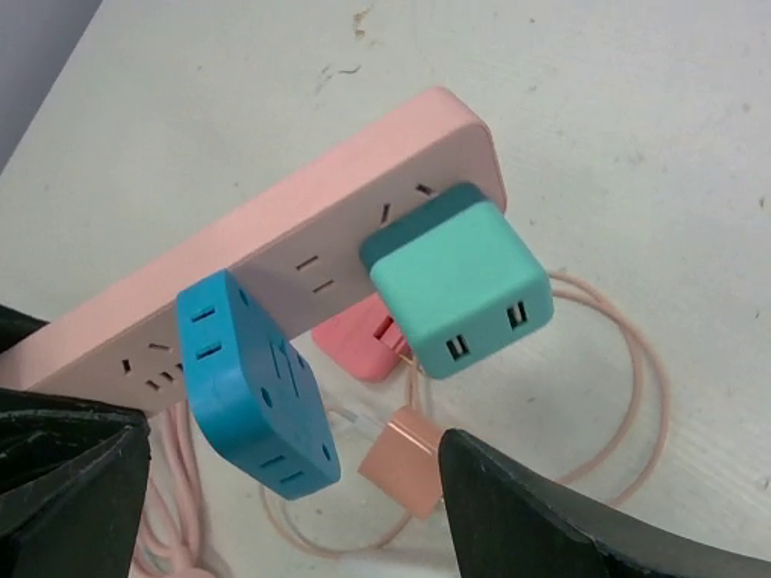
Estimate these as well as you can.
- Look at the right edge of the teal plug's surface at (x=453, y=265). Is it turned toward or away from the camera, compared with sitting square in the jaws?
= toward
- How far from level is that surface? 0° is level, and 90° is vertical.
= 14 degrees
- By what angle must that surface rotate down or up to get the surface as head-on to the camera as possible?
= turn it down by 37 degrees
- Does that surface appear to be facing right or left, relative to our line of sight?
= left
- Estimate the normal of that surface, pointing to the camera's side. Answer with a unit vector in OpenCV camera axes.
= (-0.33, -0.55, -0.77)
